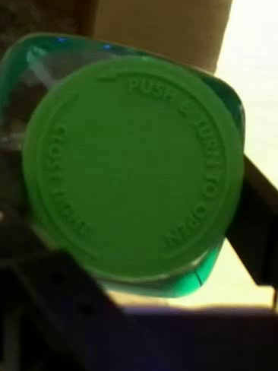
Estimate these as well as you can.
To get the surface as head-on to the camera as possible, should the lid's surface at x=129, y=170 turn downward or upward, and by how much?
0°
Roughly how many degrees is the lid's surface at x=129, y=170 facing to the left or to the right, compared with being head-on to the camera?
12° to the right
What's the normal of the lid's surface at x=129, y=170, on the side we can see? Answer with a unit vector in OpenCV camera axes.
(0.23, 0.02, -0.97)
